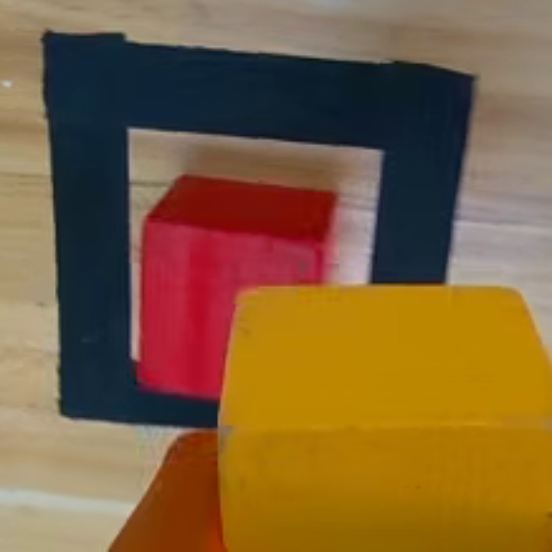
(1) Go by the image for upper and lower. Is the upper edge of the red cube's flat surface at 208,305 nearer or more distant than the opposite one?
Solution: Nearer.
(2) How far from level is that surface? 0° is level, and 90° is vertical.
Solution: 3°.
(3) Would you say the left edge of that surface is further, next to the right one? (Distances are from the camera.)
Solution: Yes.
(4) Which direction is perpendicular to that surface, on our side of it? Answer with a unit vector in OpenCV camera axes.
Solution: [-0.17, 0.37, -0.91]
